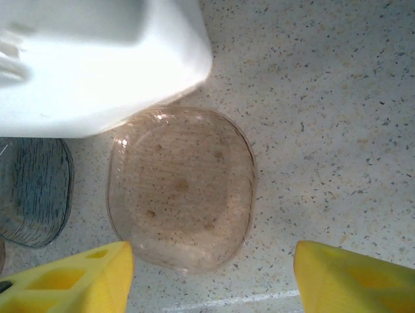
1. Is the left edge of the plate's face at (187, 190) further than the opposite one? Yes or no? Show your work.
Normal (right, down, forward): [-0.34, 0.00, -0.94]
Result: yes
